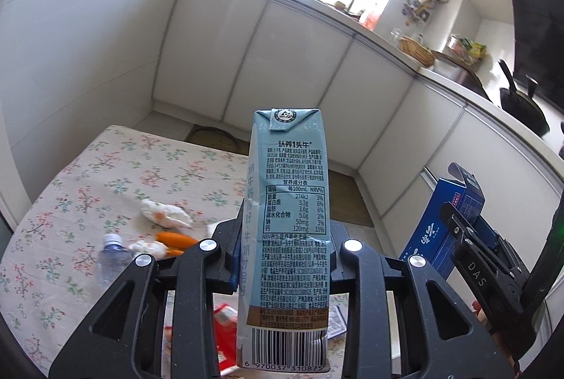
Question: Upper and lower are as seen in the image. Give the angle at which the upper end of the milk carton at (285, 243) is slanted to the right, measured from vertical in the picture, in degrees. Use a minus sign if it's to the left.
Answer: 1

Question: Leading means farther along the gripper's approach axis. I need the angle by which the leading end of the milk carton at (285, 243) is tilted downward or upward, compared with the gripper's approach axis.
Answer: Up by 49°

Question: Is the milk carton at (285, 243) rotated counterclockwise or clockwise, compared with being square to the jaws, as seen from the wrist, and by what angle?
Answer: CW by 2°

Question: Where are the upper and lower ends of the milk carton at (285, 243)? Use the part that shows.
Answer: (288, 108) and (281, 373)

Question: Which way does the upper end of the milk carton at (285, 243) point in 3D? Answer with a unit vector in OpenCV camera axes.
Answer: [0.03, -0.96, 0.28]

